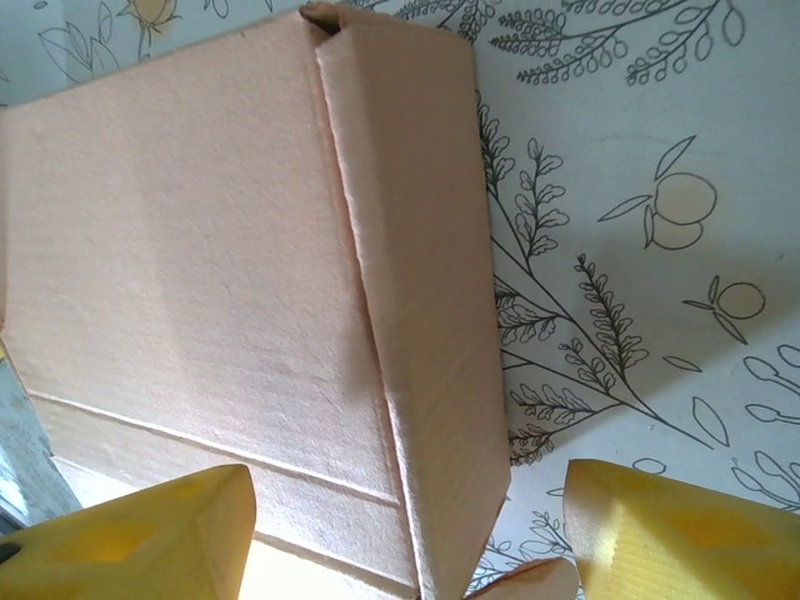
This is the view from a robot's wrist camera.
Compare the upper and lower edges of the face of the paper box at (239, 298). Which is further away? lower
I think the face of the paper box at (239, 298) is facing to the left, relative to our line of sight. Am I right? yes
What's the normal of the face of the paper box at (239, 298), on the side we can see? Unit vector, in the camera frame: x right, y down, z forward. [-0.51, 0.33, -0.79]
